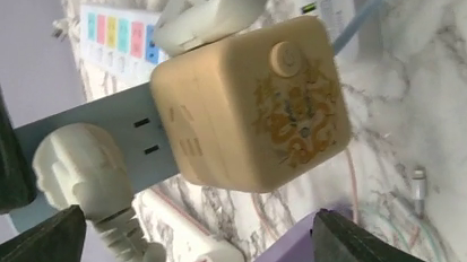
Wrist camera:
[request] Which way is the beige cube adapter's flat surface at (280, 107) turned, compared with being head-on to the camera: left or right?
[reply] right
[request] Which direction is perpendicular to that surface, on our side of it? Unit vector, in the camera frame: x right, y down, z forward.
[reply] [0.54, -0.01, -0.84]
